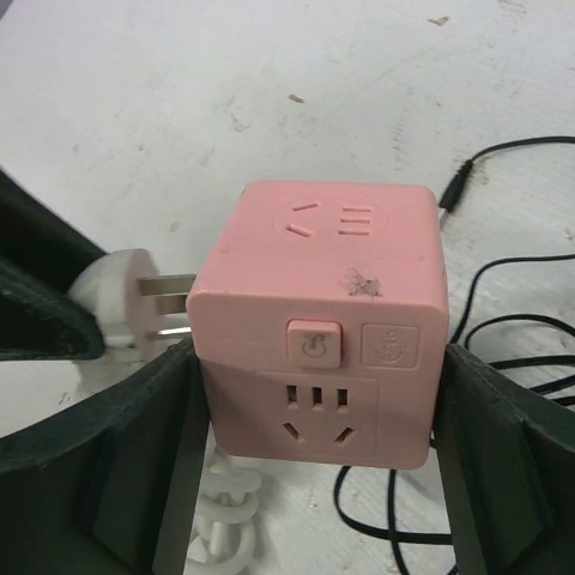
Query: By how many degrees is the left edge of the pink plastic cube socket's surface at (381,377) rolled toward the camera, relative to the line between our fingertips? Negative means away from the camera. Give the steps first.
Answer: Normal (right, down, forward): [-0.18, 0.57, -0.80]
Line between the fingertips: [1.00, 0.00, -0.08]
Result: -7
